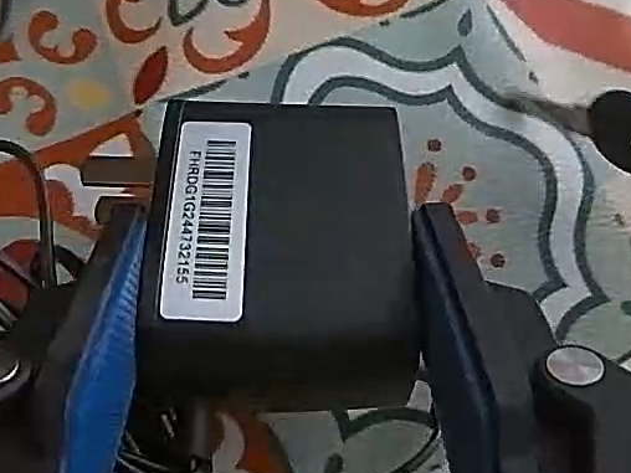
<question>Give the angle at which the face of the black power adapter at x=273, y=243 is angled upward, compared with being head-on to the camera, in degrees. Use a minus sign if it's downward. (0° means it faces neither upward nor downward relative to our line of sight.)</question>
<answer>28</answer>
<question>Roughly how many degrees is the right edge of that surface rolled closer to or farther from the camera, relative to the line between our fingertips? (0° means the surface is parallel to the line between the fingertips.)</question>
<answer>Farther by 3 deg</answer>
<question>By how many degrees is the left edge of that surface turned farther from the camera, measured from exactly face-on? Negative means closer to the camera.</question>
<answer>-3</answer>
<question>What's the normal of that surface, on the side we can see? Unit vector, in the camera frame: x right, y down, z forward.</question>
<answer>(0.10, -0.48, -0.87)</answer>
